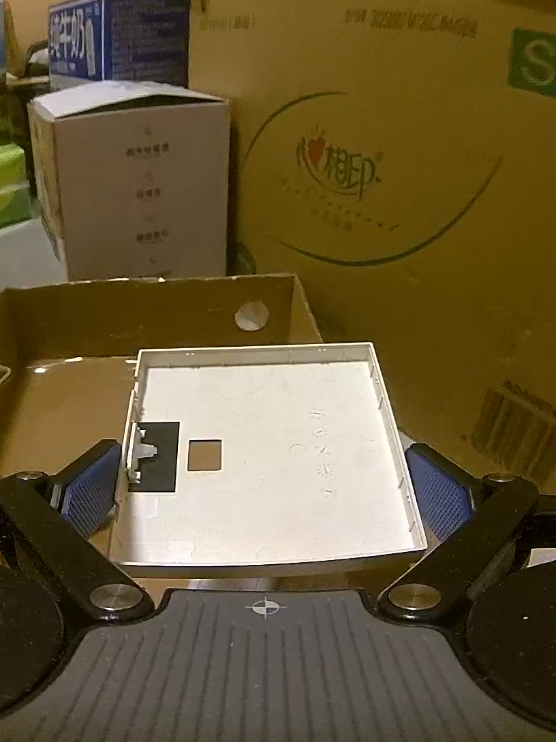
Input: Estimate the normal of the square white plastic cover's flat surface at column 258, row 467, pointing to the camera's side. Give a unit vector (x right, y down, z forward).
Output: (0.01, -0.69, -0.72)
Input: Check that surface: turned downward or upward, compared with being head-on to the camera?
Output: Up.
